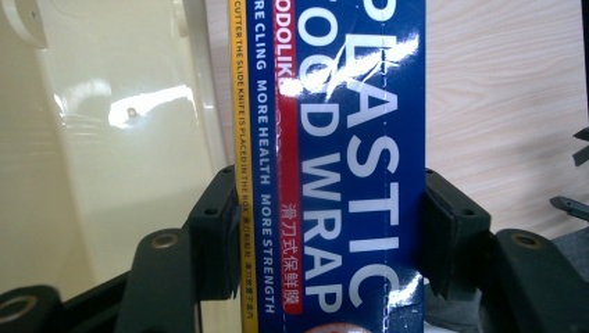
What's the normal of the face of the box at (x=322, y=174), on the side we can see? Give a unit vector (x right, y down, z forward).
[0.10, 0.06, -0.99]
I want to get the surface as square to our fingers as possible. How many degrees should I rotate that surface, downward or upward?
Turn it downward by 14°.
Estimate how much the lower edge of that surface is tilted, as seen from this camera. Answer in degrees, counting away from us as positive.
5
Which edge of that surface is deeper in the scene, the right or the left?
The right edge.
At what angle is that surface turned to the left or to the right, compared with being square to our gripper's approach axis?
To the right by 6°.
